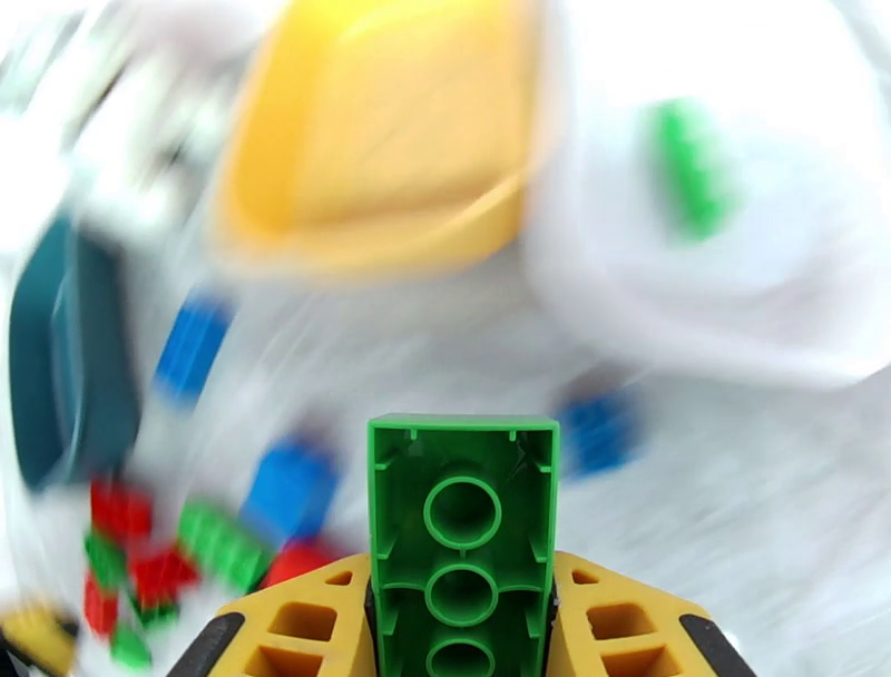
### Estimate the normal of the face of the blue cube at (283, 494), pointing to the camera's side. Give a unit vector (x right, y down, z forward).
(-0.29, -0.22, -0.93)

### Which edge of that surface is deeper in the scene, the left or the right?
the left edge

